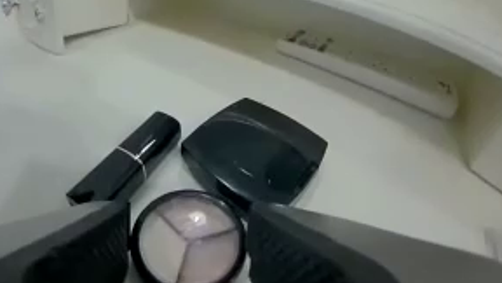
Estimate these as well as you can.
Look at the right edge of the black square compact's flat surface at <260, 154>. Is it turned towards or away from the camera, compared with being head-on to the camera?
away
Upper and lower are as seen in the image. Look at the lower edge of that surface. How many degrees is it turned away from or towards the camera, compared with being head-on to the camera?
towards by 37°
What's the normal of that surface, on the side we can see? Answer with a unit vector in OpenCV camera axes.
(0.14, -0.62, -0.77)
